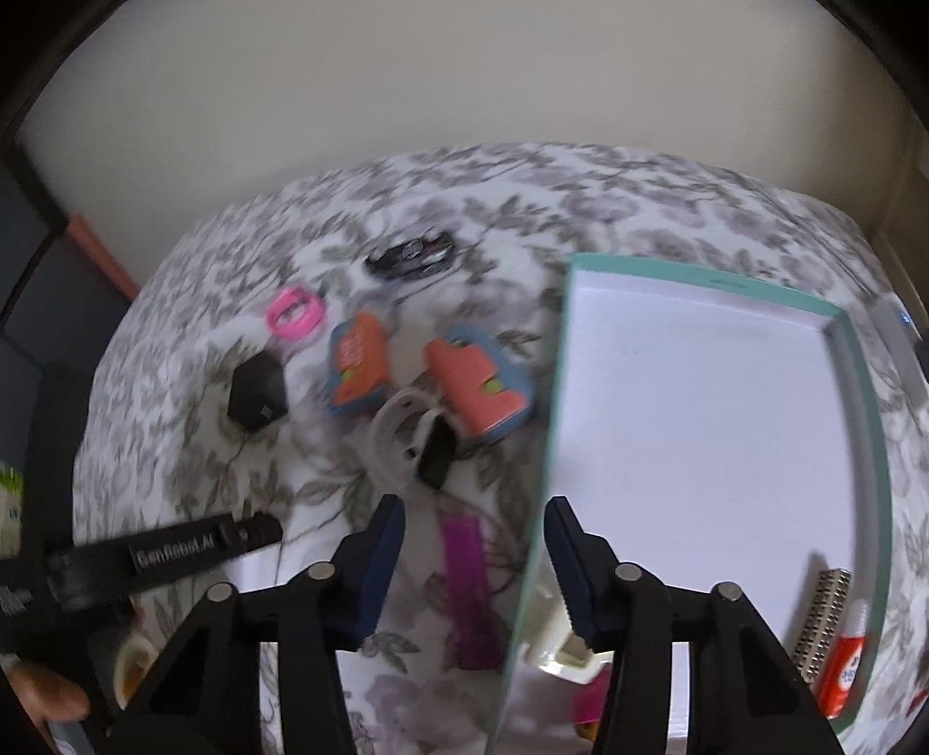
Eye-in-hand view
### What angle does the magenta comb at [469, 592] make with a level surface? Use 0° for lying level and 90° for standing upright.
1 degree

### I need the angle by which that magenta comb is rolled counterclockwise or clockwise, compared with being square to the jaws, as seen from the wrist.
9 degrees counterclockwise

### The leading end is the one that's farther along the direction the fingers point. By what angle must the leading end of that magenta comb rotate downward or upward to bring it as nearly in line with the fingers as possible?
turn it 47 degrees downward

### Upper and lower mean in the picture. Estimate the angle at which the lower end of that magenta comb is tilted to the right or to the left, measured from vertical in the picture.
7 degrees to the right

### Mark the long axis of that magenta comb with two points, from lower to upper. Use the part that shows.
[479, 671] and [460, 511]

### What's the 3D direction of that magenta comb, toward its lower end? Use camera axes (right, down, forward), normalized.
x=0.10, y=0.83, z=-0.54

